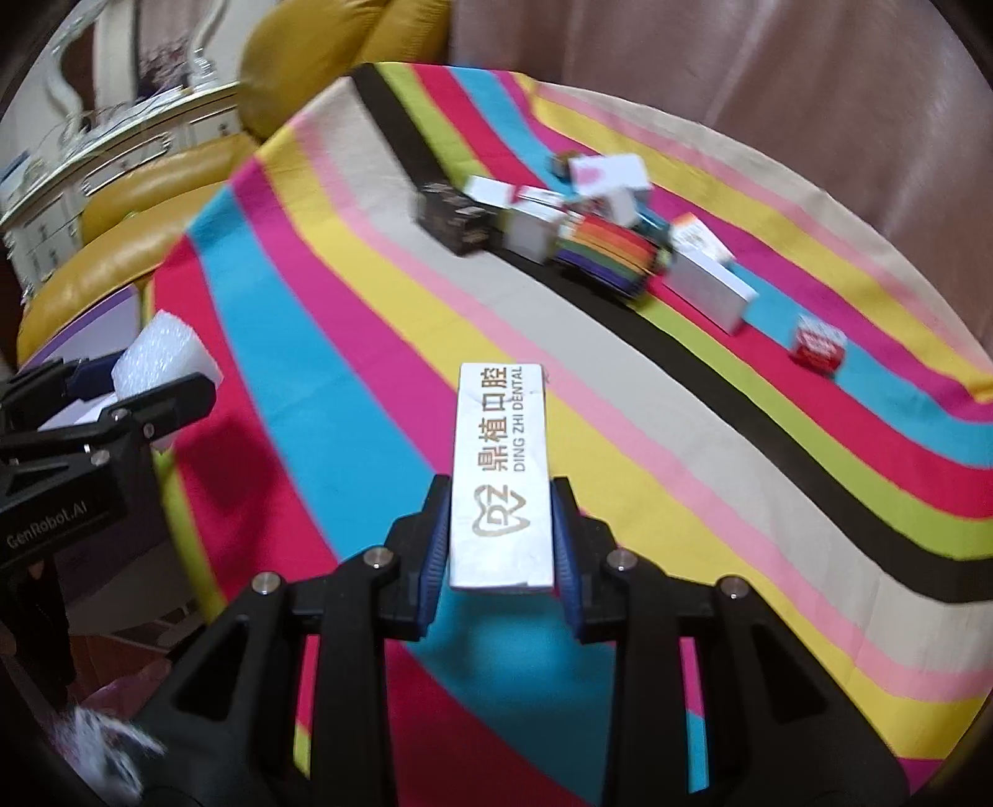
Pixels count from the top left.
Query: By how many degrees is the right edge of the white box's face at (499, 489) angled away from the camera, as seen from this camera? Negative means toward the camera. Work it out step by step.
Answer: Normal (right, down, forward): (-0.02, -0.53, -0.85)
Result: -1
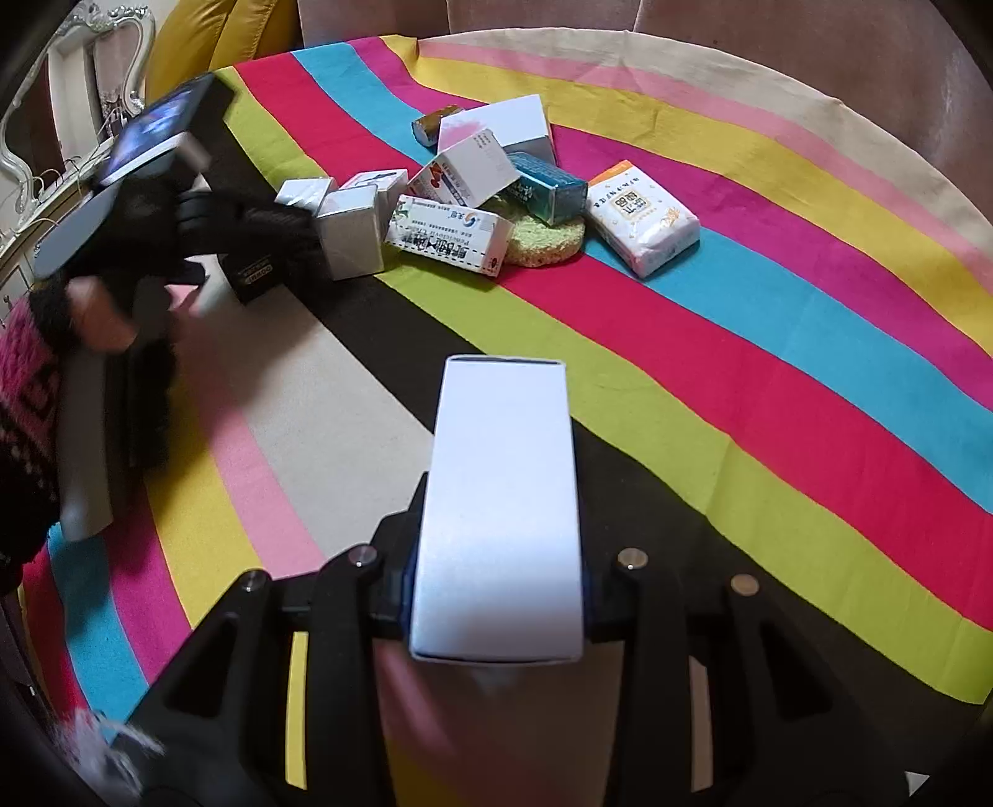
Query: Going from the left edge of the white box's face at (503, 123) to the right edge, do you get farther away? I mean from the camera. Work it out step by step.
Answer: Normal (right, down, forward): (-0.29, -0.20, -0.93)
Result: Nope
